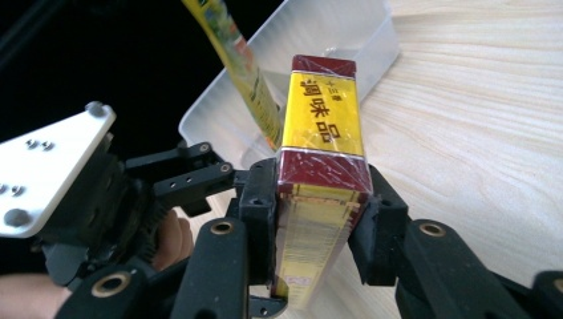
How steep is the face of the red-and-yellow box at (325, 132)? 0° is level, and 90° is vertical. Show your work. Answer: Normal (right, down, forward): [0.07, -0.62, -0.78]
Up: [-0.59, -0.54, -0.59]
Result: 41 degrees
